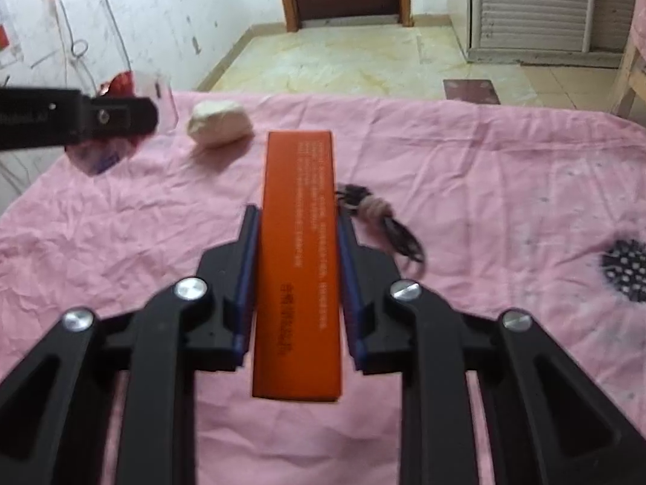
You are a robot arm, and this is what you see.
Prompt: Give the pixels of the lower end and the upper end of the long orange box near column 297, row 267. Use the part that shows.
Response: column 295, row 402 and column 299, row 129

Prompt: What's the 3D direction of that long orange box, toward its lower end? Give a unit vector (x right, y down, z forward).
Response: [0.03, 0.89, -0.45]

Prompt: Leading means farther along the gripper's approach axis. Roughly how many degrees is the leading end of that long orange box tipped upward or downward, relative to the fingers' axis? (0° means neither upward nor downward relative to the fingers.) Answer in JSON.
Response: {"direction": "up", "degrees": 32}

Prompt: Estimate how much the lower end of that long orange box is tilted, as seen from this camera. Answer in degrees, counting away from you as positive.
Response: -26

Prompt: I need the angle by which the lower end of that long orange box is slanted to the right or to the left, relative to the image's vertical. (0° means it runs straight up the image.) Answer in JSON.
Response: {"direction": "left", "degrees": 1}

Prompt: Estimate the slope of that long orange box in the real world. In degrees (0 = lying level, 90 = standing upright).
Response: 10 degrees

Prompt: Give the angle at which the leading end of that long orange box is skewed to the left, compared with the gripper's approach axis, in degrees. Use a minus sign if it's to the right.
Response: -1

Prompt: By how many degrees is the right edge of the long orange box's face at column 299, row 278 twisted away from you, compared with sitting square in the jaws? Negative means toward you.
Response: -2

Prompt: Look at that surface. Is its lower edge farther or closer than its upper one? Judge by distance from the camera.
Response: closer

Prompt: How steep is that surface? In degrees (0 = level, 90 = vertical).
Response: 13 degrees

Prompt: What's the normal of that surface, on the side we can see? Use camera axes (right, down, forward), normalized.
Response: [0.03, -0.45, -0.89]

